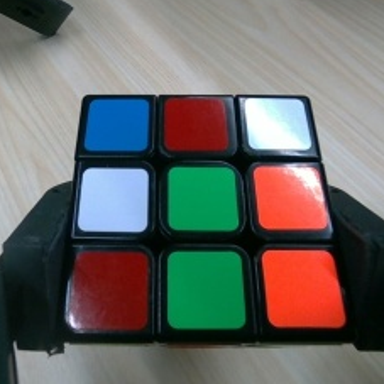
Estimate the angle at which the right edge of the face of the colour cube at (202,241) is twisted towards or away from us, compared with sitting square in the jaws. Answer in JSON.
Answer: {"direction": "none", "degrees": 0}
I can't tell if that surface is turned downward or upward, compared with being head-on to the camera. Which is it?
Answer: Up.
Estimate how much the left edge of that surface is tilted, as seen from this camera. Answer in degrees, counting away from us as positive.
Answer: -6
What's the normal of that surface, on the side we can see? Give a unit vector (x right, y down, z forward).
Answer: x=0.08, y=-0.41, z=-0.91
